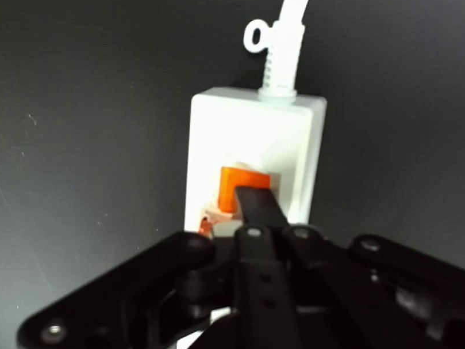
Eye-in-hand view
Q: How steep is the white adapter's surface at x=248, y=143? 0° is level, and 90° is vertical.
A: 10°
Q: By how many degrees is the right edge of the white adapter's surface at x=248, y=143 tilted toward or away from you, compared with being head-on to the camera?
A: 8° toward me
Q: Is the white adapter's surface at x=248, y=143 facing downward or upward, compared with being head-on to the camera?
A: Downward
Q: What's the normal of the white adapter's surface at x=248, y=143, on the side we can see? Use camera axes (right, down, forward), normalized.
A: (-0.17, 0.31, -0.94)
